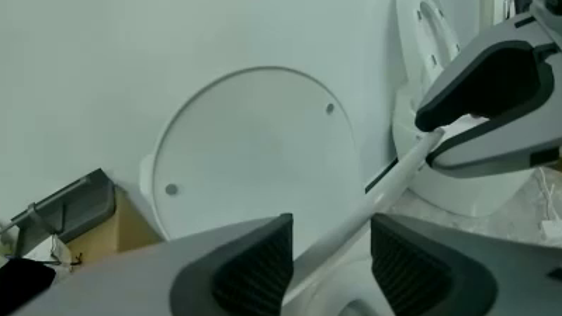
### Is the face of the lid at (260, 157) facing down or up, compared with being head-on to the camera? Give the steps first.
Normal (right, down, forward): [0.48, 0.32, -0.82]
Result: down

